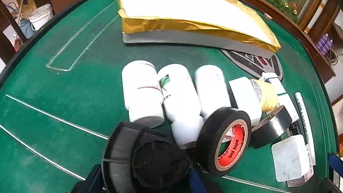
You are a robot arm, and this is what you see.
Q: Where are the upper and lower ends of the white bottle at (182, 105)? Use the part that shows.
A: (171, 64) and (190, 147)
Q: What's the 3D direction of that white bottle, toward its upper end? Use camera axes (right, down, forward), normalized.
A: [-0.20, -0.91, 0.35]
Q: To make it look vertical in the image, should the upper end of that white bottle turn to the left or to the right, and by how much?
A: Turn it right by 13°
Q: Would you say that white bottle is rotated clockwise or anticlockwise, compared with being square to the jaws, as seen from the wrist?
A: Anticlockwise
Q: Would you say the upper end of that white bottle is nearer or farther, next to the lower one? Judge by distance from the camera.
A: Farther
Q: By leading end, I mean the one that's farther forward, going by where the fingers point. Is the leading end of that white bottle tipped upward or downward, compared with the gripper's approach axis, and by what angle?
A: Up by 63°
